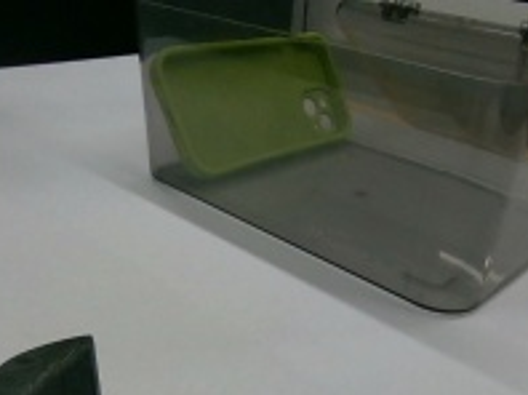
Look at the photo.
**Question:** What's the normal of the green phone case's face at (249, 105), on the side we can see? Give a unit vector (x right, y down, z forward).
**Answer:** (-0.72, 0.27, -0.64)

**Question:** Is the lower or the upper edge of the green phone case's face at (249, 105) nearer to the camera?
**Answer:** upper

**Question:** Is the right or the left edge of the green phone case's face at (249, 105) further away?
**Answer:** left

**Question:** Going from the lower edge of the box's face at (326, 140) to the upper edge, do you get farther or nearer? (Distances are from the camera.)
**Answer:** nearer

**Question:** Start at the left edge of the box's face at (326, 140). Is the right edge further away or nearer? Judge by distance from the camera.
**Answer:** nearer

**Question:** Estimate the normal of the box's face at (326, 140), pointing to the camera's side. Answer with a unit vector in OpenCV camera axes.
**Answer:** (-0.71, 0.27, -0.65)

